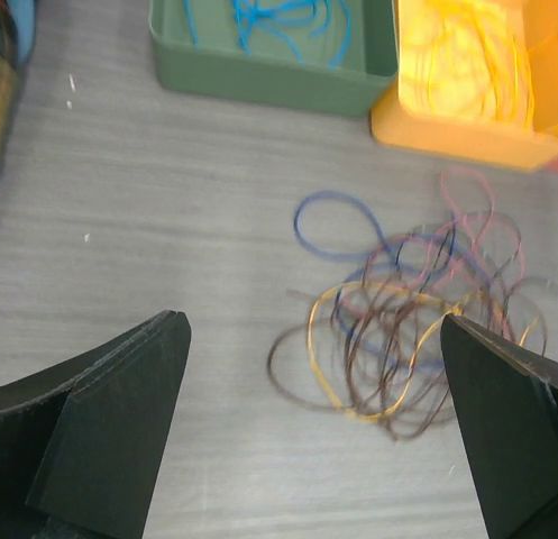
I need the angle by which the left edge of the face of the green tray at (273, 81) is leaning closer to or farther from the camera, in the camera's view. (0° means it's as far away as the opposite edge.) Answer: Farther from the camera by 3 degrees.
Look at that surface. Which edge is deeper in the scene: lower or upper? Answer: The lower edge.
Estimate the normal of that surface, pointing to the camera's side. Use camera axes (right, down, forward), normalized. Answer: x=-0.01, y=0.98, z=-0.19
